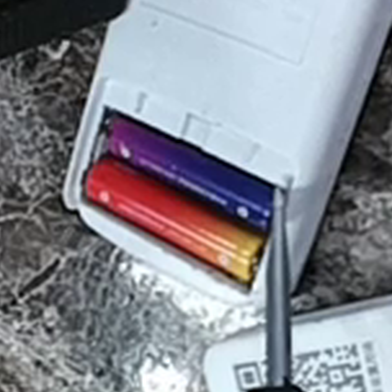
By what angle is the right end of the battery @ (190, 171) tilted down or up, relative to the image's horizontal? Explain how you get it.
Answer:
Ends: right (276, 213); left (104, 129)
Result: Down by 26 degrees.
